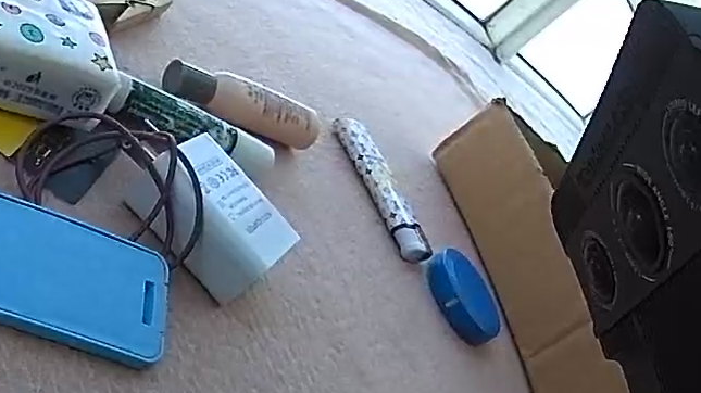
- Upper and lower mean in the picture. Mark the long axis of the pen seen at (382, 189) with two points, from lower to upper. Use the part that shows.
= (419, 264) and (342, 116)
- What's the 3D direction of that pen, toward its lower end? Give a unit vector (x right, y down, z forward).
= x=0.39, y=0.81, z=-0.44
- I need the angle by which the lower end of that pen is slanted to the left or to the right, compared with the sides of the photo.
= right by 27°
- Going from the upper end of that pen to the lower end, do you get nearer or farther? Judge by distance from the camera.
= nearer
